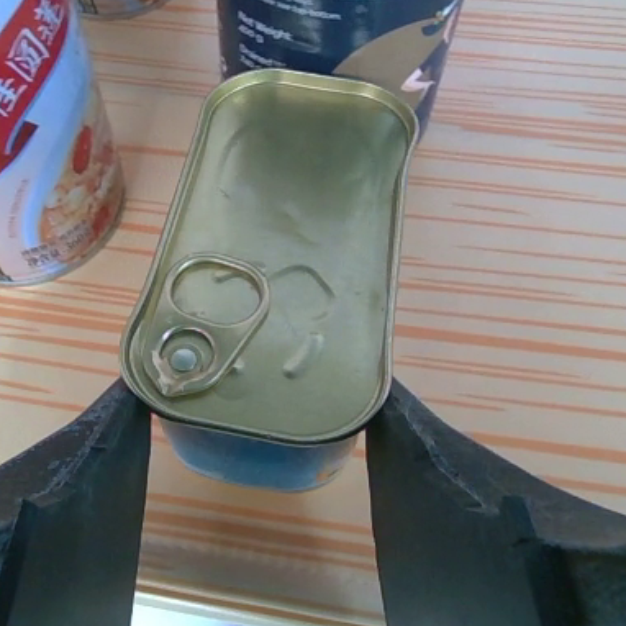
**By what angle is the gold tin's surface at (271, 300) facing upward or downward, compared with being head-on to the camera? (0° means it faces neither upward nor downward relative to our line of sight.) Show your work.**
Normal (right, down, forward): x=0.07, y=-0.46, z=-0.88
Result: 29° upward

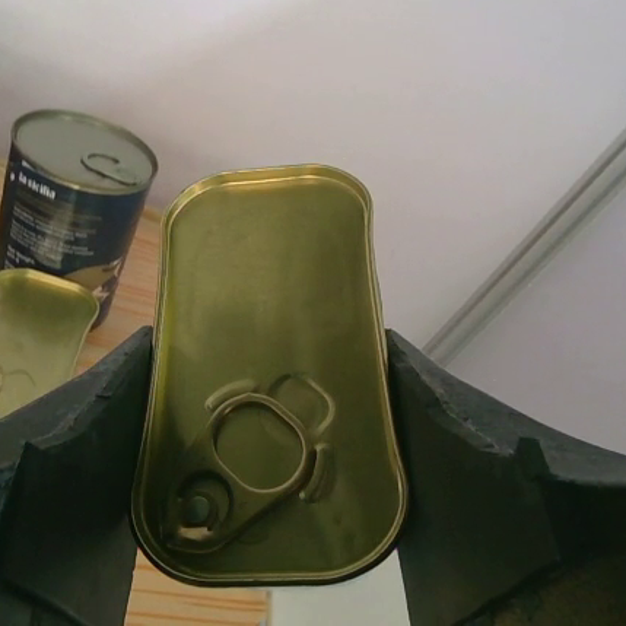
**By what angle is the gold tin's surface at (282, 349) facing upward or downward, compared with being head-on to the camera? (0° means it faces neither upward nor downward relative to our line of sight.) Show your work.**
Normal (right, down, forward): x=-0.05, y=-0.48, z=-0.88
Result: 25° upward

